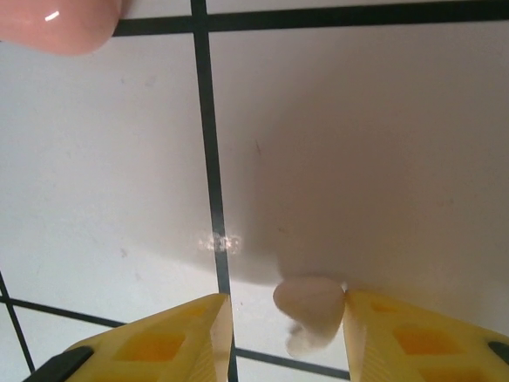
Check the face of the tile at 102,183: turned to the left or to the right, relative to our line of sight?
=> To the left.
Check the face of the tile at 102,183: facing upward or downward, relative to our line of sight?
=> Downward.
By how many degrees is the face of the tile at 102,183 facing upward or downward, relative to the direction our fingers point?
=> Upward by 6°.
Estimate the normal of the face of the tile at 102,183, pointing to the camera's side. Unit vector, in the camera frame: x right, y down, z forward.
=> (-0.33, 0.36, -0.87)
